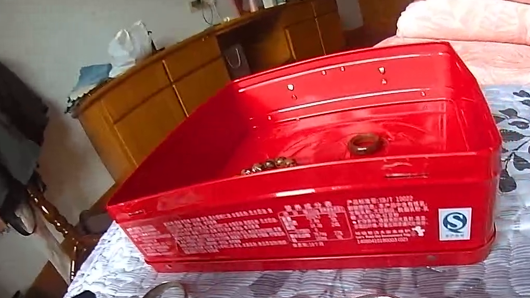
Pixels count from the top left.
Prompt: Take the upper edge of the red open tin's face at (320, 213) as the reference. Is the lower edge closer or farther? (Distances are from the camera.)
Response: farther

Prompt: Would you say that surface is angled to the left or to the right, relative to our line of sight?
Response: to the left

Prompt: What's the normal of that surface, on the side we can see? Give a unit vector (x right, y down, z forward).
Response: [-0.34, 0.51, -0.79]

